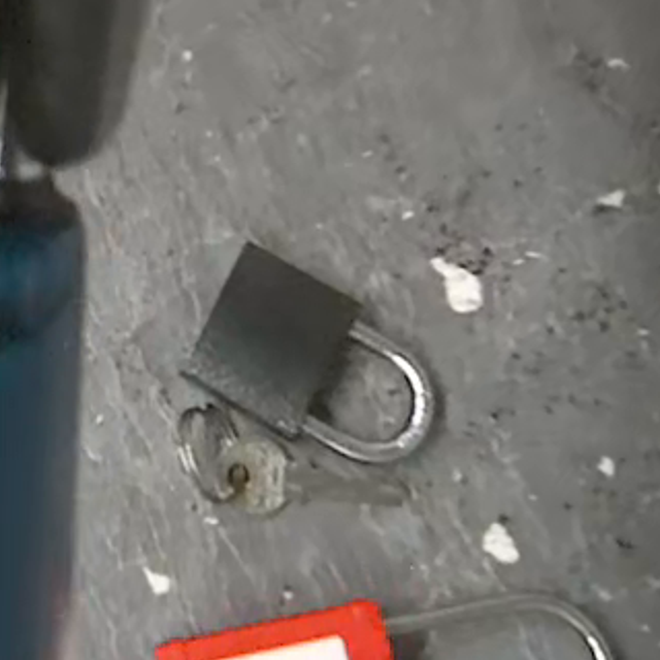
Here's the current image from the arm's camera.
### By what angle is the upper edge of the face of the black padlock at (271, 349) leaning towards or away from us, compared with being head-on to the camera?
11 degrees away from us

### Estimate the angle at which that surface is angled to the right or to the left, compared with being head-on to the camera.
7 degrees to the right

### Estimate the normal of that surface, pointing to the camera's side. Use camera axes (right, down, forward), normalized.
x=0.15, y=-0.21, z=-0.97

